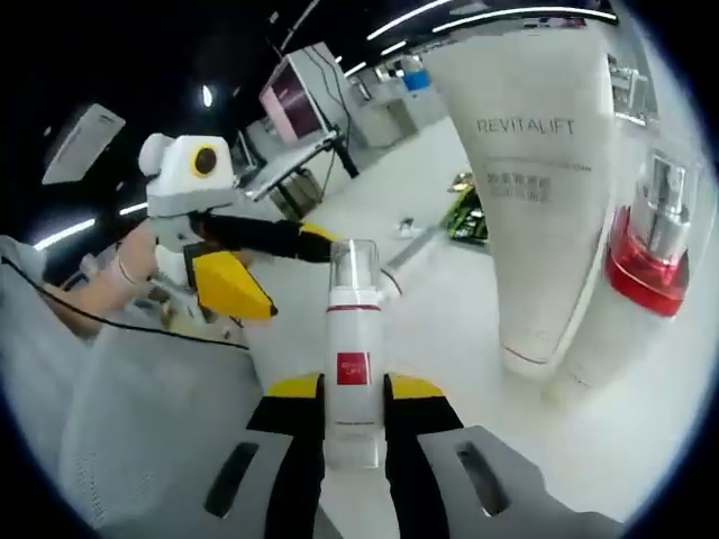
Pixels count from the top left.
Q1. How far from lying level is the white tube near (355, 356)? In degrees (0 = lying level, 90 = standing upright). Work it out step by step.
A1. Ends: upper (354, 240); lower (355, 469)
Axis, lower to upper (right, down, forward): (-0.01, -0.92, 0.38)
Up: (-0.46, -0.67, -0.58)
Result: 24°

